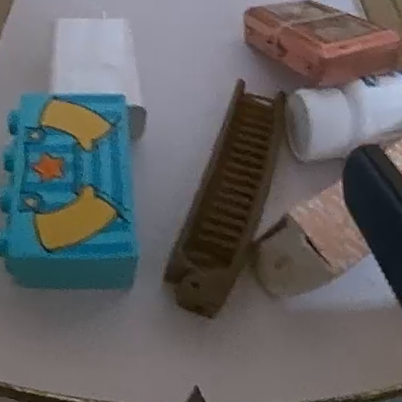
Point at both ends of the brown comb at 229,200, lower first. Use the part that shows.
190,311 and 263,86
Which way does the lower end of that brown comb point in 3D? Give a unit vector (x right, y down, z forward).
x=-0.29, y=0.82, z=-0.50
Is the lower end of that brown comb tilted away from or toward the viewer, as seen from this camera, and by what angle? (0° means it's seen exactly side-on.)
33° toward
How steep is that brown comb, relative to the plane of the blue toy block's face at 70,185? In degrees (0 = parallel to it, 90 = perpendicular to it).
0°
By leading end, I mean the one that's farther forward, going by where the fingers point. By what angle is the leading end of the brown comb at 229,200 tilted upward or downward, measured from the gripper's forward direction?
23° up
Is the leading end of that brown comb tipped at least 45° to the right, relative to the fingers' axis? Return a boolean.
false
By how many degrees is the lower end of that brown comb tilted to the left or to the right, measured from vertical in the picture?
18° left
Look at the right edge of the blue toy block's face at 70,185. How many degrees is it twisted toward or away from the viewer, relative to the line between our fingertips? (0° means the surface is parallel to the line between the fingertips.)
4° away
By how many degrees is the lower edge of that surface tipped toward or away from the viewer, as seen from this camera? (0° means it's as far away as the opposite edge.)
29° toward
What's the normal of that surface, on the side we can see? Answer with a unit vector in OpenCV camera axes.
x=0.17, y=-0.46, z=-0.87
